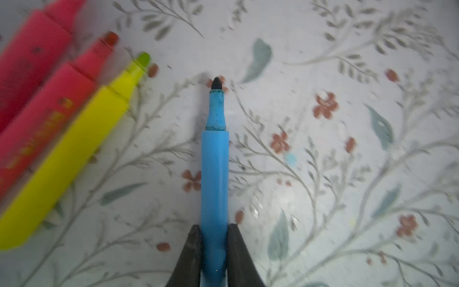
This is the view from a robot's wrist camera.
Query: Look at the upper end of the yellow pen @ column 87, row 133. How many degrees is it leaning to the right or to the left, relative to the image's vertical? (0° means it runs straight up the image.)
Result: 37° right.
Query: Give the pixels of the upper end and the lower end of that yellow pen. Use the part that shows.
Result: column 147, row 53 and column 0, row 250
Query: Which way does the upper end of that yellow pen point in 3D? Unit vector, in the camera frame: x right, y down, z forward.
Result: x=0.63, y=-0.78, z=0.05
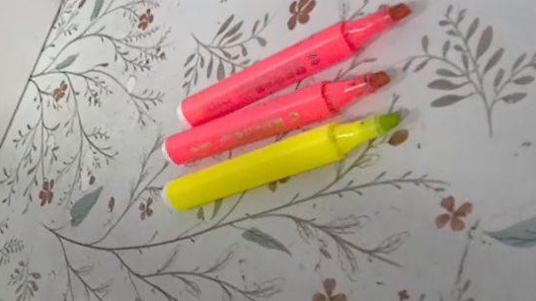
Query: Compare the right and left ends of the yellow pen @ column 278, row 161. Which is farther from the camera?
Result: Left.
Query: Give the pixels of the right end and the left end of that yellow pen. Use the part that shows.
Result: column 400, row 119 and column 167, row 200
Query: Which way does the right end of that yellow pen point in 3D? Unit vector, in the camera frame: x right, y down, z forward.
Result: x=0.80, y=-0.28, z=-0.54
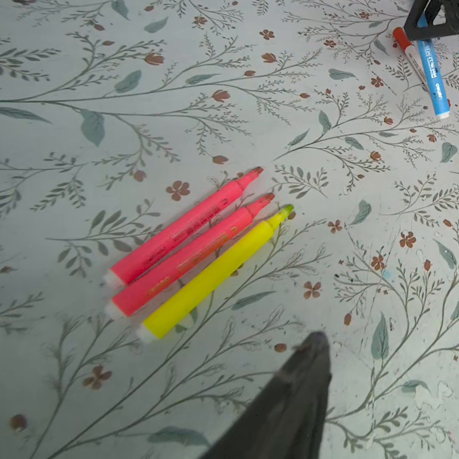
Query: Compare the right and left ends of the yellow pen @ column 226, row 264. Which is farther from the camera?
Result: Right.
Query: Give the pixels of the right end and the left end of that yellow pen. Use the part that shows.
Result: column 291, row 205 and column 142, row 340
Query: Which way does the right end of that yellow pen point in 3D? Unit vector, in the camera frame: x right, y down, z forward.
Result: x=0.73, y=-0.65, z=0.20
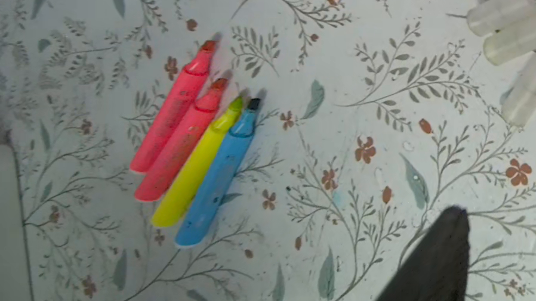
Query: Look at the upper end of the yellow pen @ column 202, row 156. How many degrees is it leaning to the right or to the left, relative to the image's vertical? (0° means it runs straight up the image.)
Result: 31° right.
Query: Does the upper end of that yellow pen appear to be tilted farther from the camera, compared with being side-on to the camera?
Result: No.
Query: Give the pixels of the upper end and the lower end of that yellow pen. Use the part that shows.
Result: column 239, row 95 and column 160, row 227
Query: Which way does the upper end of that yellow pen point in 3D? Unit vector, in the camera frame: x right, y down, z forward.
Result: x=0.32, y=-0.62, z=-0.72
